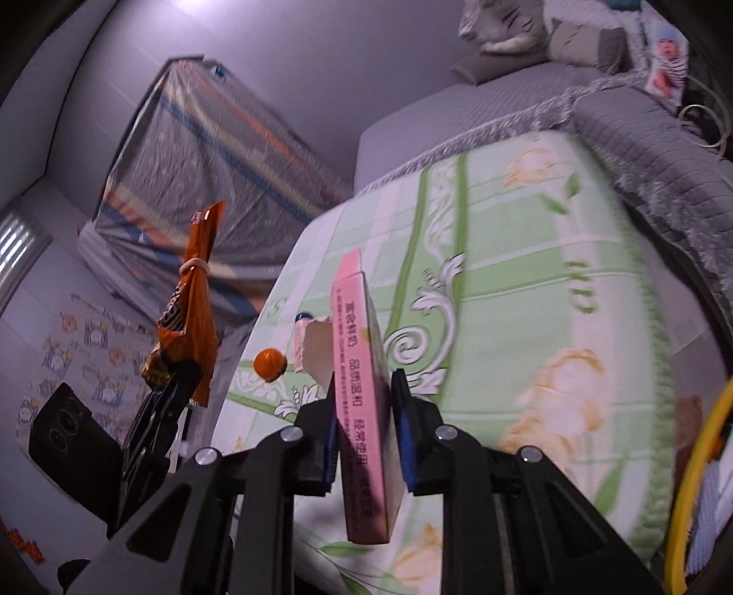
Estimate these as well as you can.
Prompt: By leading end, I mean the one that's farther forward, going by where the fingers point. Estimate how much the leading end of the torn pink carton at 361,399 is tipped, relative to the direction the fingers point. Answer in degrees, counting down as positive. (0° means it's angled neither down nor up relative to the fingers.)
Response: -57

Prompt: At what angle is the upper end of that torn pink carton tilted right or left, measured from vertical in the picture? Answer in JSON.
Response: {"direction": "left", "degrees": 6}

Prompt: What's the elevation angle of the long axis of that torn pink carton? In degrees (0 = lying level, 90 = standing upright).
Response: 21°.

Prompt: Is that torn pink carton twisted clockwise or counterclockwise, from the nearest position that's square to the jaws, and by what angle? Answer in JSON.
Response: {"direction": "counterclockwise", "degrees": 7}

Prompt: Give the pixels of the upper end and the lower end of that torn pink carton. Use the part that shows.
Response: 346,250 and 378,544

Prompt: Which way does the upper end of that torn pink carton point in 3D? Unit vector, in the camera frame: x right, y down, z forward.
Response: [-0.10, -0.93, 0.36]

